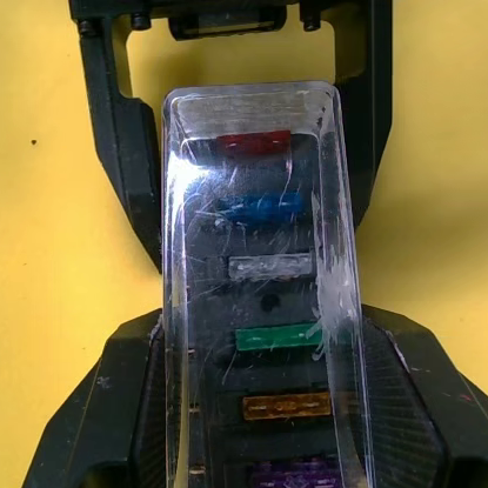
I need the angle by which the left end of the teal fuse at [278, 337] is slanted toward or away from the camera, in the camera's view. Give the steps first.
Ends: left [236, 341]; right [321, 332]
Axis, right to left (right, down, forward): x=-0.99, y=0.08, z=-0.13
Result: Toward by 11°.

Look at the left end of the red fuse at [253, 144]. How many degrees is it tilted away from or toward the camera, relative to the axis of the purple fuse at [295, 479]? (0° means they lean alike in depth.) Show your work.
Ends: left [217, 146]; right [290, 141]
Axis, right to left (right, down, forward): x=-1.00, y=0.07, z=-0.04
Other ends: left [251, 480]; right [340, 478]
Other axis, right to left: x=-1.00, y=0.07, z=0.02
Result: Toward by 3°.

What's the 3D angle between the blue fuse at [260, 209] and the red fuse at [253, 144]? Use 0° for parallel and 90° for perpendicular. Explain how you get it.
Ends: right [302, 208]; left [219, 210]
Axis, left to right (right, down, forward): x=0.99, y=-0.02, z=0.13
Other ends: right [290, 141]; left [217, 146]
Other axis, left to right: x=1.00, y=-0.07, z=0.04
Result: 6°.

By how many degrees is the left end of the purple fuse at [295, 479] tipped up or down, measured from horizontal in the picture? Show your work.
Ends: left [251, 480]; right [340, 478]
Result: Down by 2°.

